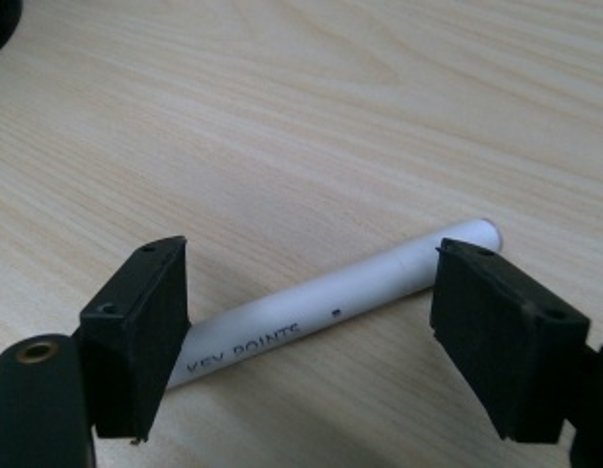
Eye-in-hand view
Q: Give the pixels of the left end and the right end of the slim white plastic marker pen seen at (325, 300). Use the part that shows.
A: (162, 369) and (495, 227)
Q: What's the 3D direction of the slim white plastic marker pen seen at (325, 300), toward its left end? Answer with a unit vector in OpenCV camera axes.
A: (-0.91, 0.37, -0.18)
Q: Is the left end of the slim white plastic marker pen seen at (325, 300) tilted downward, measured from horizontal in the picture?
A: yes
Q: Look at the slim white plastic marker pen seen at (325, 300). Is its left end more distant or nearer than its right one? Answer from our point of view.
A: nearer
